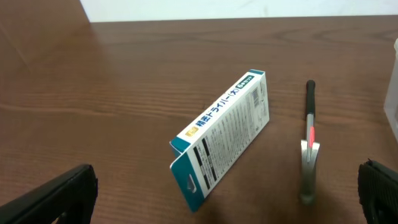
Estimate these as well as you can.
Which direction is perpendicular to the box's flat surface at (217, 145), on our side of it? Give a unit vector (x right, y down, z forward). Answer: x=0.71, y=0.31, z=-0.63
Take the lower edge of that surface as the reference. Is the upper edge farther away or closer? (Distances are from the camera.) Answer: Closer.
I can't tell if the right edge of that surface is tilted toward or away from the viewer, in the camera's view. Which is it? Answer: Away.
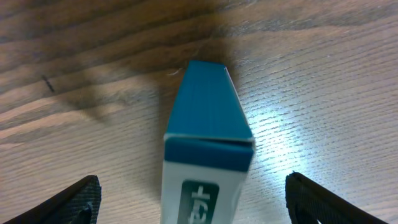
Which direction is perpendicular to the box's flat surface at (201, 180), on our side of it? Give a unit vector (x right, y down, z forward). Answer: x=-0.03, y=0.45, z=-0.89
